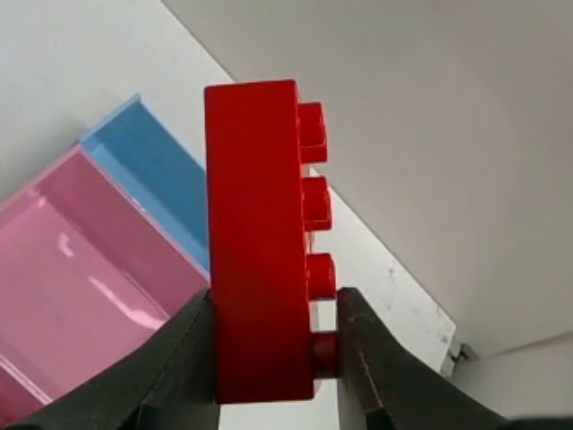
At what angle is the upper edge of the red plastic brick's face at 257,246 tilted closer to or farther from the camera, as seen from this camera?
2° farther from the camera

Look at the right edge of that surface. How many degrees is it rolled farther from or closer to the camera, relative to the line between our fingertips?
2° closer to the camera

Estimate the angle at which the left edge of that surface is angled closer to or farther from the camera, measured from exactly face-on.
6° farther from the camera

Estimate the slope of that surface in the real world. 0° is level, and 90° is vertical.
46°

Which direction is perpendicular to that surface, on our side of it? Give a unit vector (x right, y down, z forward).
(-0.06, -0.07, -1.00)

